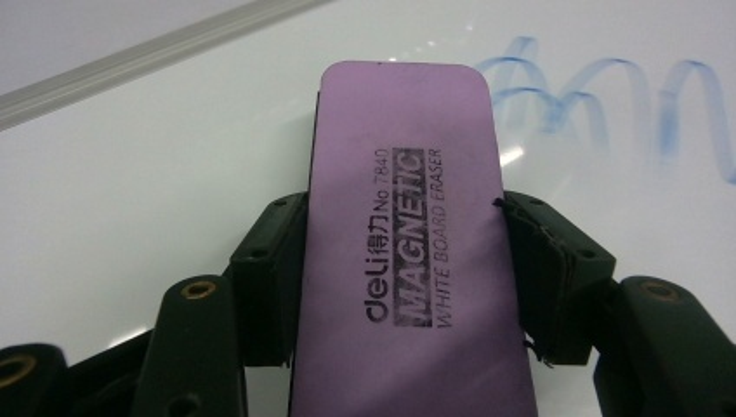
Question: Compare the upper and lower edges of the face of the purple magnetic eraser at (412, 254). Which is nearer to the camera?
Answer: The lower edge.

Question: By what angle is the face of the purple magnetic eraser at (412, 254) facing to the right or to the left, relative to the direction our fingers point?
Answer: 3 degrees to the right.

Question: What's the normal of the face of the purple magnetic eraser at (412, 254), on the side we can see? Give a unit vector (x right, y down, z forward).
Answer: [0.05, -0.37, -0.93]

